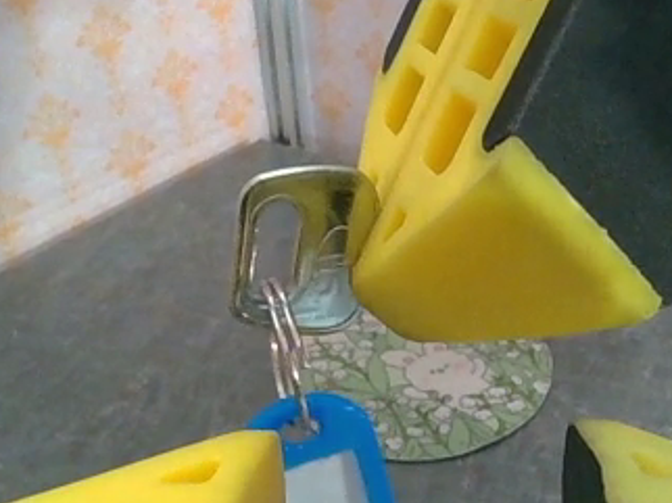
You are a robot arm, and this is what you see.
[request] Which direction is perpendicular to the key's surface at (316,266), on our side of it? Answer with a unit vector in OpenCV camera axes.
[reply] [0.31, 0.32, -0.90]
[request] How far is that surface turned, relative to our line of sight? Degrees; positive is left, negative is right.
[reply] -18
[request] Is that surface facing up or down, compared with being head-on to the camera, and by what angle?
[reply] Down by 20 deg
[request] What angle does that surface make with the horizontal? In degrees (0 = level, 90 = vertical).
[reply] 80 deg
